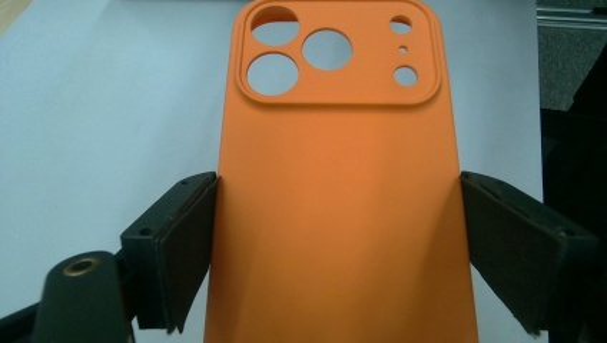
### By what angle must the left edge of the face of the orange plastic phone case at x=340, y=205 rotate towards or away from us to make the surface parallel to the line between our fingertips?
turn it 1 deg towards us

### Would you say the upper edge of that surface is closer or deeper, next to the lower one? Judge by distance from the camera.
deeper

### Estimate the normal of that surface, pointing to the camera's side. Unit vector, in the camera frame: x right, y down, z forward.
[-0.01, -0.26, -0.97]

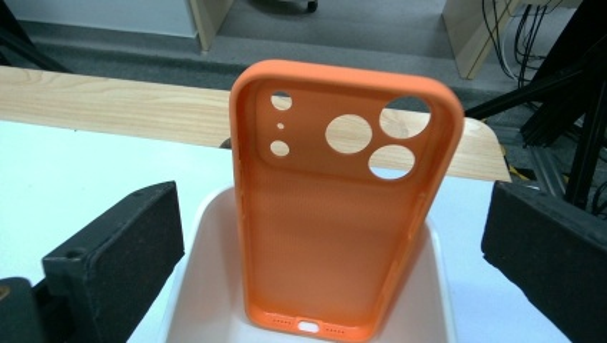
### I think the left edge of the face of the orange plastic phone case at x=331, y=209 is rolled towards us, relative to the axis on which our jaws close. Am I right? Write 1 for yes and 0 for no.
0

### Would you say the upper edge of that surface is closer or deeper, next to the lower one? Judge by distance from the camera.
closer

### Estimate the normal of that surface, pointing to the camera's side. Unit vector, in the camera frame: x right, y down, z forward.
[-0.15, 0.57, -0.81]

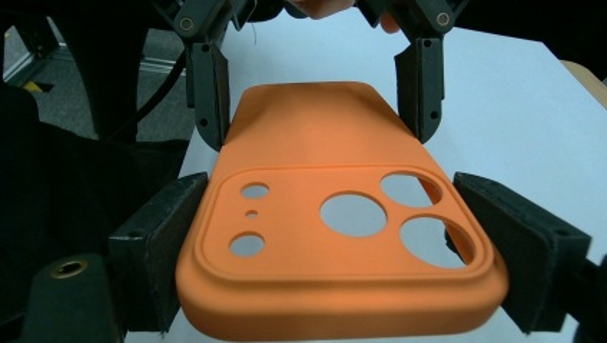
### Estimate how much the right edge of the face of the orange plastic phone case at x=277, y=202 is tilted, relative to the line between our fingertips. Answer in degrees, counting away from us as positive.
0

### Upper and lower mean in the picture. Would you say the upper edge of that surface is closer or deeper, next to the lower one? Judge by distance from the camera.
deeper

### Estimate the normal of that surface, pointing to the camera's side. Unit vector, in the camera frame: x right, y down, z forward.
[0.01, -0.81, -0.58]

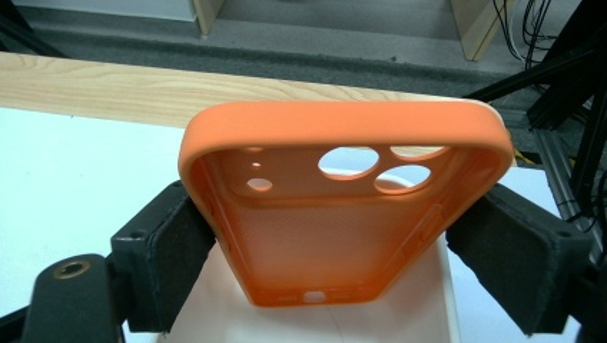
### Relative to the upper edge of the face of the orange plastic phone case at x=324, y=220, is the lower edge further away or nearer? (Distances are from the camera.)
further away

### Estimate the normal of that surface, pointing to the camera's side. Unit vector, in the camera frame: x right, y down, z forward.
[0.03, 0.79, -0.61]

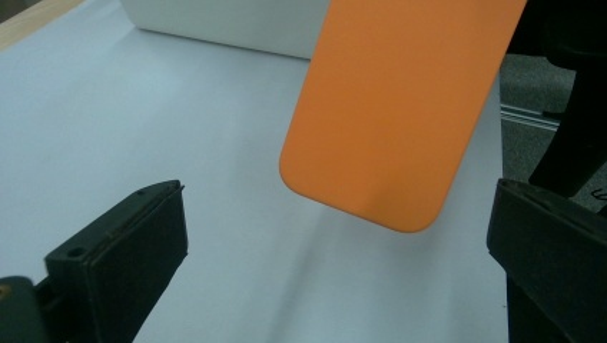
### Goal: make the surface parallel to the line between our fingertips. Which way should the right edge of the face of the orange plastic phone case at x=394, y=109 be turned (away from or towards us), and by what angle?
turn it 11 deg away from us

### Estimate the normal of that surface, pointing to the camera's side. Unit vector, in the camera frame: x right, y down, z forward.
[-0.19, 0.09, -0.98]

